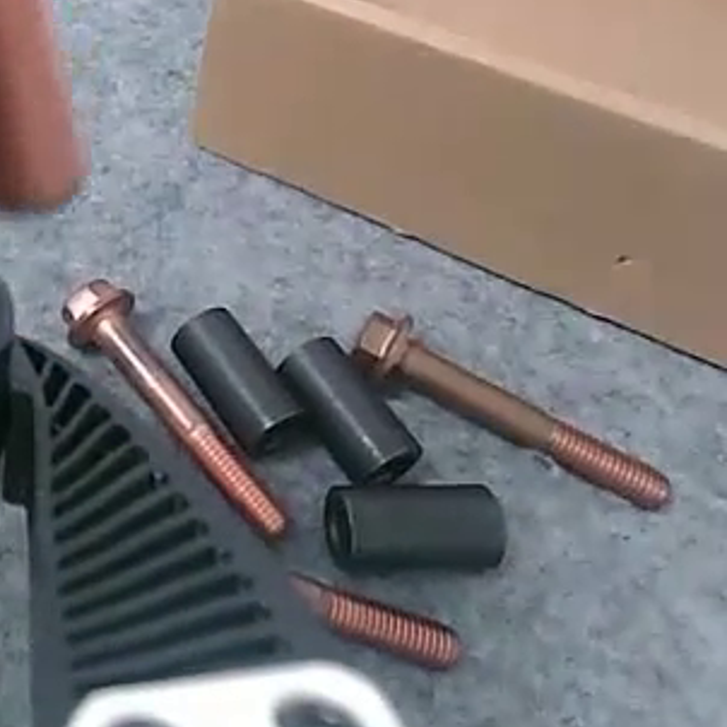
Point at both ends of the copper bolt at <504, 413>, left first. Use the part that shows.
<358, 335> and <669, 499>
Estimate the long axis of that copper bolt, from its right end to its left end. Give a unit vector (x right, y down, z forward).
(-0.87, -0.47, -0.14)
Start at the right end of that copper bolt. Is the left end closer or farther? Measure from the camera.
closer
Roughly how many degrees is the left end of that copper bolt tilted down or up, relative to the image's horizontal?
up by 28 degrees
